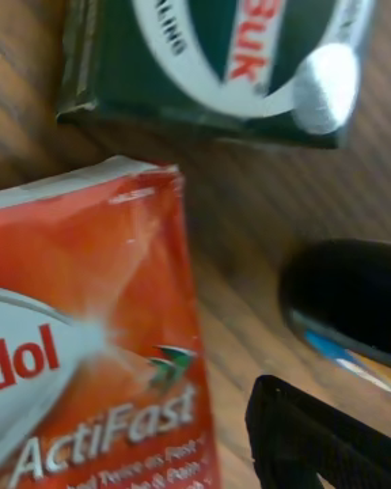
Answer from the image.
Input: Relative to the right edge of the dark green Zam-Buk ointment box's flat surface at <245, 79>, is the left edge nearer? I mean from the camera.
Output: yes
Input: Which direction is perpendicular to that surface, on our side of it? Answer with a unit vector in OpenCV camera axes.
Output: [0.53, 0.24, -0.81]
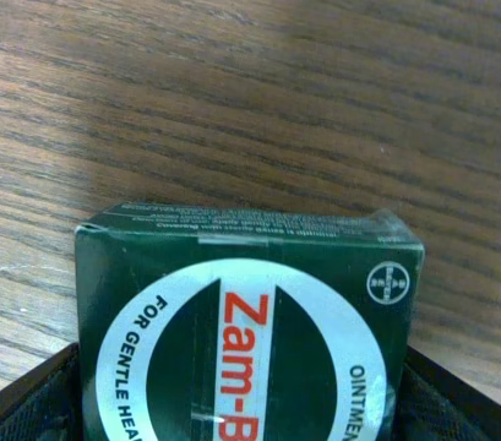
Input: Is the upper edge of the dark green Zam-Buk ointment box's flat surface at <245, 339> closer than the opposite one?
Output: yes
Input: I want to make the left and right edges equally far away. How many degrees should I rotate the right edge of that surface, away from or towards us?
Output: turn it towards us by 2 degrees
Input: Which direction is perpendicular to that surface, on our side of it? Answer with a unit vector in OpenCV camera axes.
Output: [0.05, 0.18, -0.98]
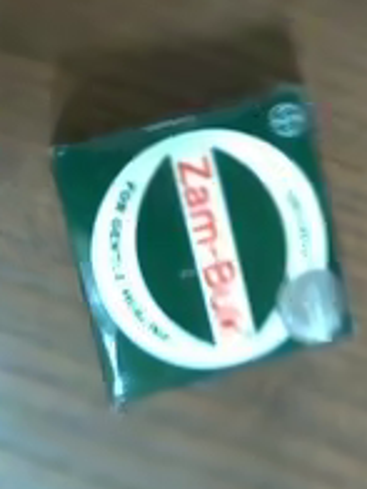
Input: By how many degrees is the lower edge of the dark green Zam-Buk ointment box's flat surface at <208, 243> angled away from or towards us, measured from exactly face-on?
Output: away from us by 8 degrees
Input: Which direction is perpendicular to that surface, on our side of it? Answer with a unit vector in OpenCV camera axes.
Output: [0.17, 0.14, -0.98]
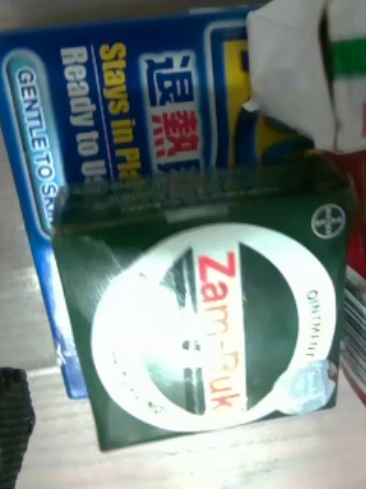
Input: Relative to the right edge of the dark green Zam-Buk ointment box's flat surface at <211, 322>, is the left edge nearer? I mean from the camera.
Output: yes
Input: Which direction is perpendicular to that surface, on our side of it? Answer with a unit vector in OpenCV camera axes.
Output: [0.14, 0.44, -0.89]
